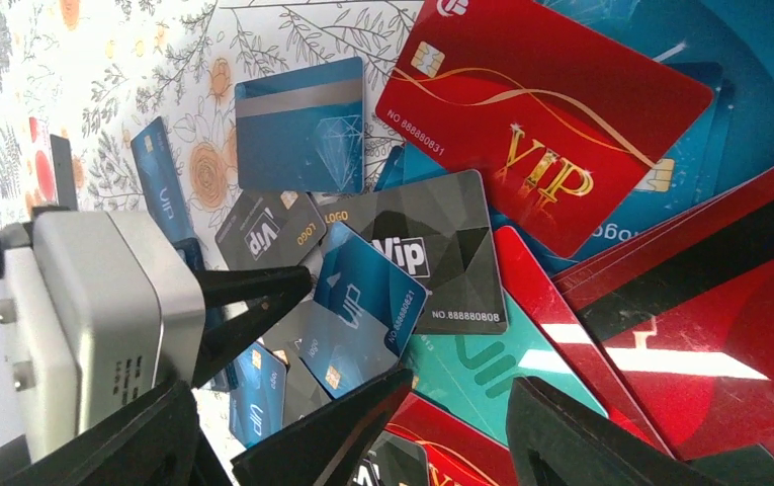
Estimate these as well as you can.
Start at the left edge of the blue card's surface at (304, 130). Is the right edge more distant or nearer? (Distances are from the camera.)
Nearer.
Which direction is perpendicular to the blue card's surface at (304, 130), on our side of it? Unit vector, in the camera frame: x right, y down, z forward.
[-0.60, 0.14, -0.79]
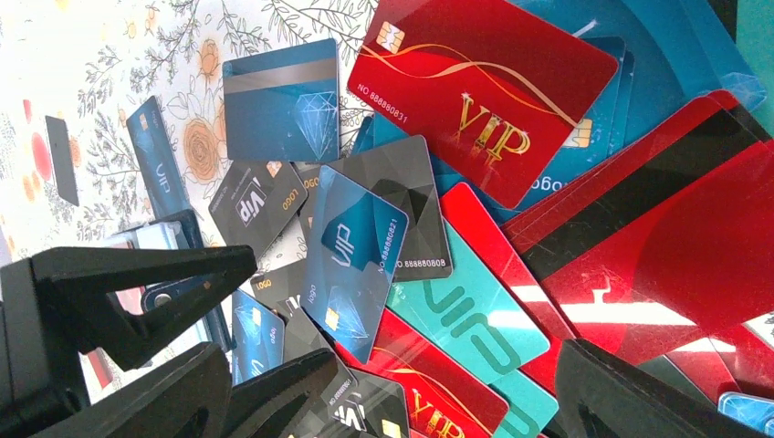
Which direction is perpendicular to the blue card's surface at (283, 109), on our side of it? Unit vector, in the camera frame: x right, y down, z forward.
[-0.58, 0.15, -0.80]
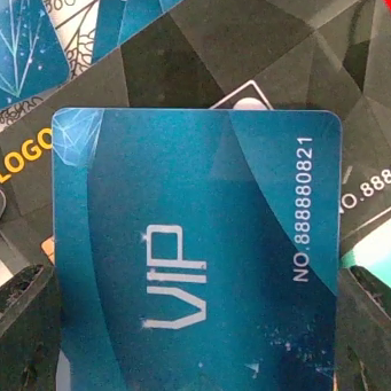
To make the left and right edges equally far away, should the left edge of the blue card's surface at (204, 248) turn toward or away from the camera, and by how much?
Turn it toward the camera by 3 degrees.
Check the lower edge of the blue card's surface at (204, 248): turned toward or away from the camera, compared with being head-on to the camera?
Away from the camera.
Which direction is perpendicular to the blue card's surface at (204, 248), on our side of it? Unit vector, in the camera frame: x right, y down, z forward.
[-0.07, 0.22, -0.97]
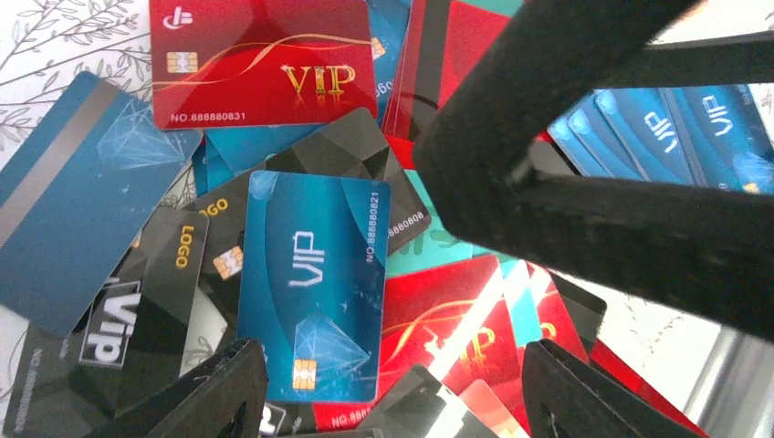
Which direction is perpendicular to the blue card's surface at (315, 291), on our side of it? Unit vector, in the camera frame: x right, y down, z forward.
[0.12, -0.03, -0.99]
